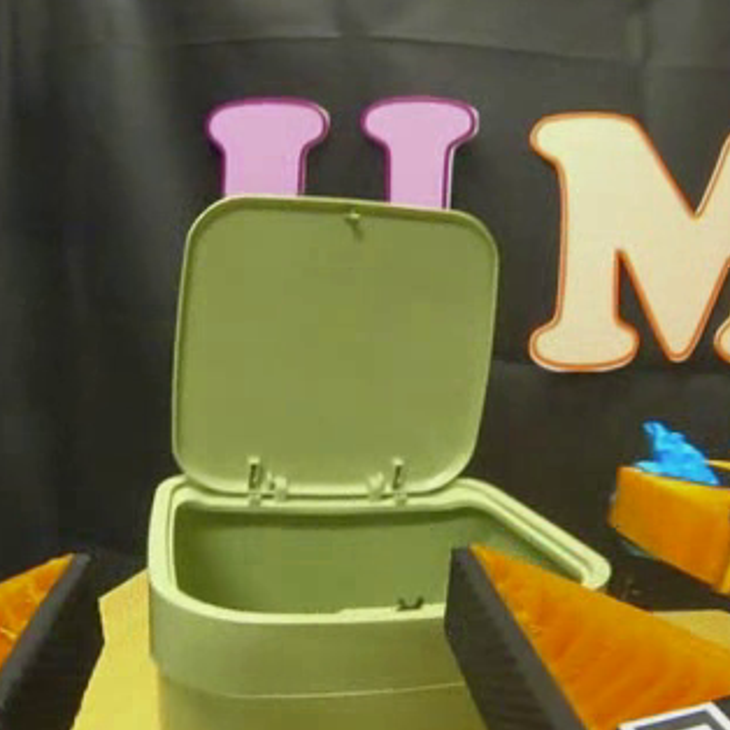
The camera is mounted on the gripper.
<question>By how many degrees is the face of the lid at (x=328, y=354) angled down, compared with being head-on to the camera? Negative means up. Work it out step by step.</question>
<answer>Normal (right, down, forward): (0.31, 0.31, -0.90)
Result: 18</answer>
